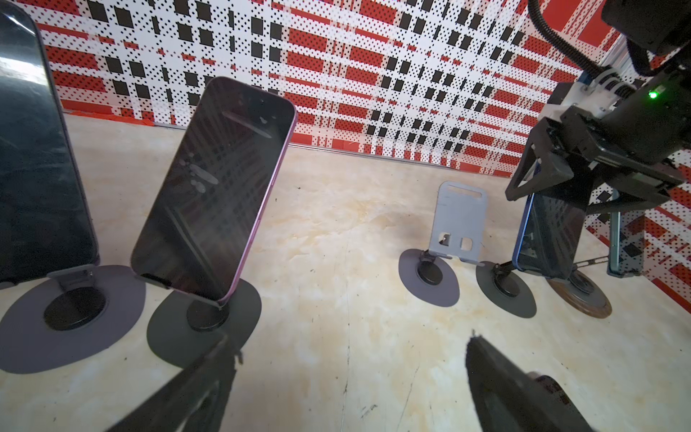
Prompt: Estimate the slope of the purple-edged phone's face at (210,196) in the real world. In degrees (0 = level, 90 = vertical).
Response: 44 deg

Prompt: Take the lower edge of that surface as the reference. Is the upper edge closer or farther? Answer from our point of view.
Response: farther

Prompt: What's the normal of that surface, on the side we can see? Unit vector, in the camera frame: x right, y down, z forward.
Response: (0.06, -0.13, -0.99)

